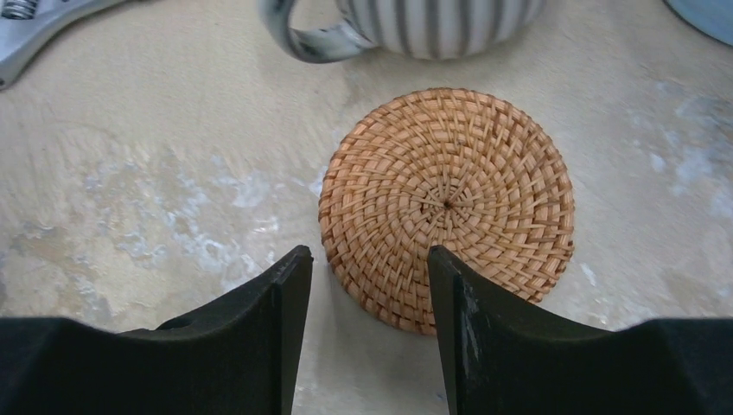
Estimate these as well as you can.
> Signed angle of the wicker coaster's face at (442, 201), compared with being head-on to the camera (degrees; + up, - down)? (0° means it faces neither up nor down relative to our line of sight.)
11
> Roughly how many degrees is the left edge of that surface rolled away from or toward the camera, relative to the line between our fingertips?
7° away
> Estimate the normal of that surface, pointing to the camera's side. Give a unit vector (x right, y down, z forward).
[-0.14, -0.18, -0.97]
